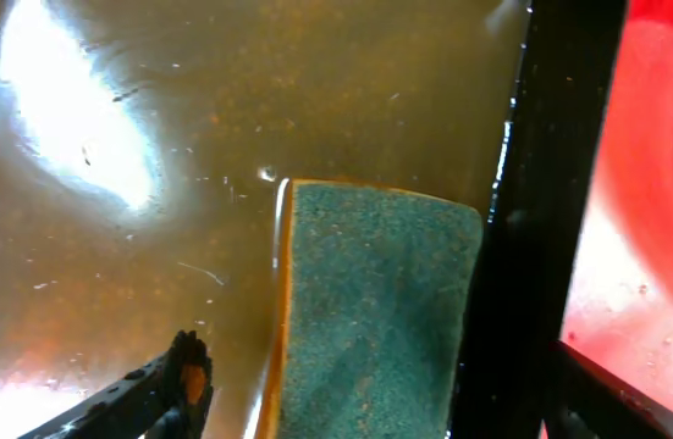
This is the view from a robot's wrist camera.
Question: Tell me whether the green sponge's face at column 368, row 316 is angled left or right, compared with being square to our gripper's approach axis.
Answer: right

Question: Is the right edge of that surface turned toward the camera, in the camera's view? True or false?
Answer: false

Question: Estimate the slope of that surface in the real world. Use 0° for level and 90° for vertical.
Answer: 2°

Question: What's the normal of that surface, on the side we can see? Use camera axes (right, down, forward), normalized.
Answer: [0.11, 0.06, -0.99]

